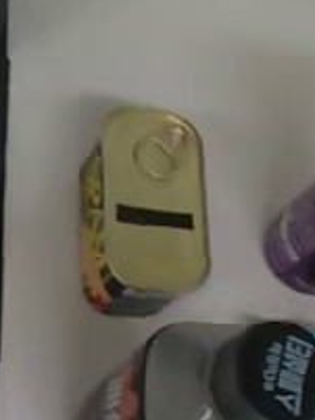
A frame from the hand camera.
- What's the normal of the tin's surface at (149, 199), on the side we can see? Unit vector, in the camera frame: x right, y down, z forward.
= x=0.38, y=-0.43, z=-0.82
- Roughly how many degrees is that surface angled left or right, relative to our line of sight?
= right by 24 degrees
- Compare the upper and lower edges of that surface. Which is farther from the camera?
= upper
